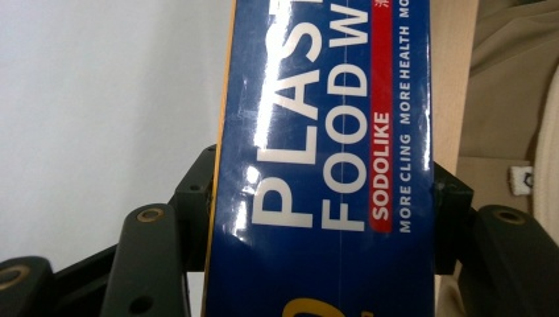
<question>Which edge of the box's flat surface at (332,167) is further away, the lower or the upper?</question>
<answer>upper</answer>
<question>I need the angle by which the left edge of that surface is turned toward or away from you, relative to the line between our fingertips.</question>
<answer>away by 3°</answer>
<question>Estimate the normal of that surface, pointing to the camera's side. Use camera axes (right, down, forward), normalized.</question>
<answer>(-0.06, -0.20, -0.98)</answer>
